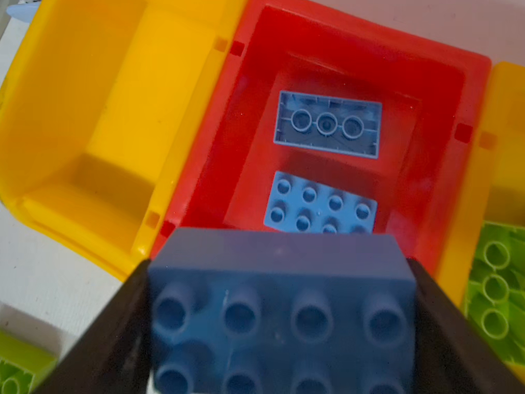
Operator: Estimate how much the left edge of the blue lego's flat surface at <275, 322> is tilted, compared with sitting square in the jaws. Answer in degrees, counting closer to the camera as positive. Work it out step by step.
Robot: Normal (right, down, forward): x=-0.07, y=0.29, z=-0.95
Line between the fingertips: x=1.00, y=0.00, z=-0.02
Result: -3
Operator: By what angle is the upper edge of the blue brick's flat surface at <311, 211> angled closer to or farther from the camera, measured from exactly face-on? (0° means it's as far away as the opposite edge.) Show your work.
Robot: Normal (right, down, forward): x=-0.22, y=0.11, z=-0.97
Result: Closer to the camera by 9°
